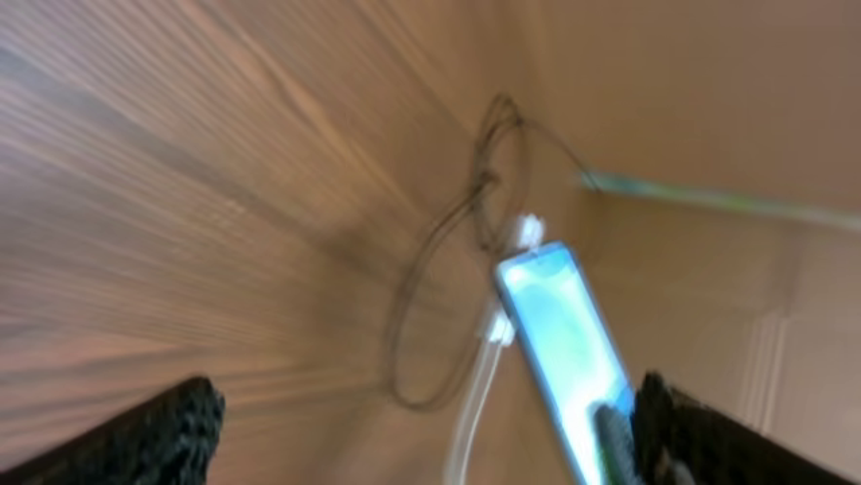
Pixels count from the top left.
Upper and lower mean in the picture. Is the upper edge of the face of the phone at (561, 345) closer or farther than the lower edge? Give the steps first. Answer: Normal (right, down, forward): [0.49, -0.30, -0.82]
Result: farther
